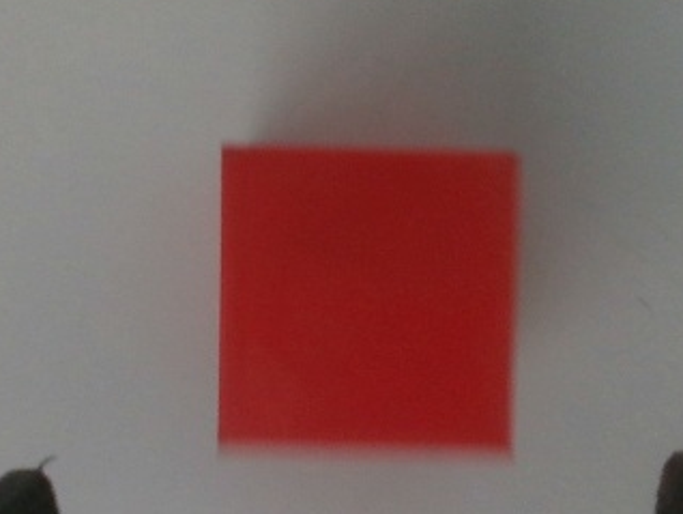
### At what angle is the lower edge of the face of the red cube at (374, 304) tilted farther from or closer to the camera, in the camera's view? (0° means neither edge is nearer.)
4 degrees farther

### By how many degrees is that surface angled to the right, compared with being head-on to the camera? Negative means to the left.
3

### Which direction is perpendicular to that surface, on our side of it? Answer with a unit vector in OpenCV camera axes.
[0.02, 0.02, -1.00]

